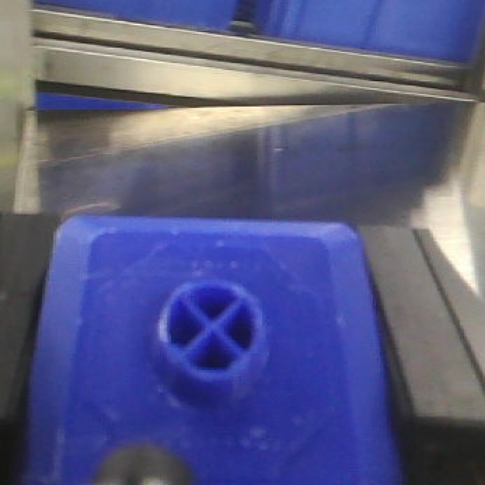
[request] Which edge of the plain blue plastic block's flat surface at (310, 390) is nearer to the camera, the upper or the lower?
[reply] the lower edge
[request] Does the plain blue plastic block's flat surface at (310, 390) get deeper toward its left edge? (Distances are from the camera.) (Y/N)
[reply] N
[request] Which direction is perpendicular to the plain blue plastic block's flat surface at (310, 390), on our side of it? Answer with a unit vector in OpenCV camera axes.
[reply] [0.14, -0.56, -0.82]
